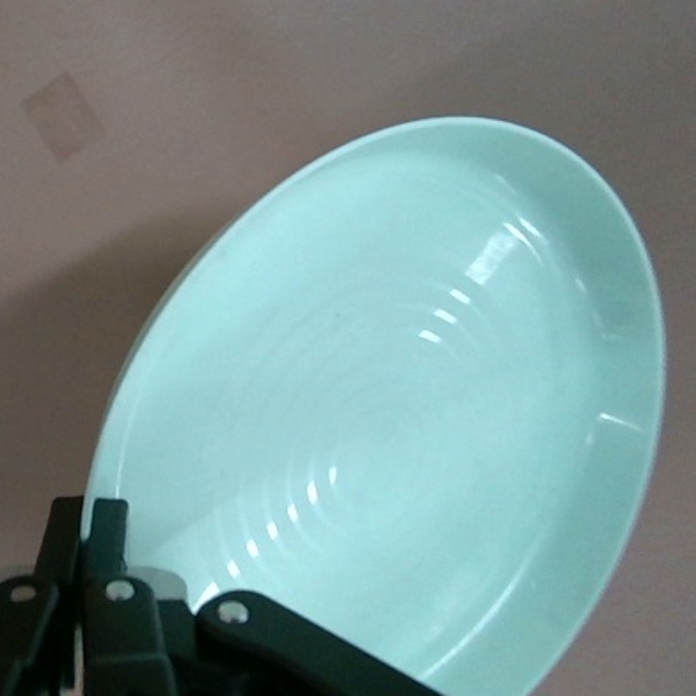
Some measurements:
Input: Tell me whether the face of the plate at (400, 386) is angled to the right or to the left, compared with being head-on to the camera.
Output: to the right
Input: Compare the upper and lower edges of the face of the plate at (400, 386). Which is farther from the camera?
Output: the lower edge
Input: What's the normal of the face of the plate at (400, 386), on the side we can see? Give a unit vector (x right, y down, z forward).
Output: x=0.58, y=0.31, z=-0.75
